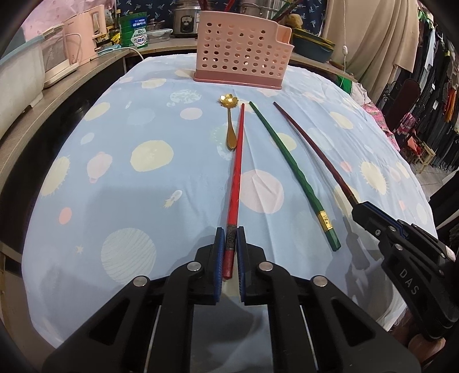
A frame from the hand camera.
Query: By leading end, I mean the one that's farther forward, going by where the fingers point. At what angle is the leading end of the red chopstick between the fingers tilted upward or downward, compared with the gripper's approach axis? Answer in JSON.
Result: {"direction": "up", "degrees": 37}
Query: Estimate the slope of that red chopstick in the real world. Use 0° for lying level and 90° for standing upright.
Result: 3°.
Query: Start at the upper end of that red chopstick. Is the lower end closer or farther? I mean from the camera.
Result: Closer.
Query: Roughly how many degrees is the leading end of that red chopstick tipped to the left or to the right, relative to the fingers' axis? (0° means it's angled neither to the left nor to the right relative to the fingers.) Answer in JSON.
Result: {"direction": "right", "degrees": 7}
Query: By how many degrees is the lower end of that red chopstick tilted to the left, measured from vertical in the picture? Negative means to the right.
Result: 5
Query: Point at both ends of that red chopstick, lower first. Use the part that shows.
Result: (x=226, y=279) and (x=242, y=103)
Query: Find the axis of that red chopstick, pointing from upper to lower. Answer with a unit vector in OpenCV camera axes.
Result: [-0.09, 0.78, -0.61]
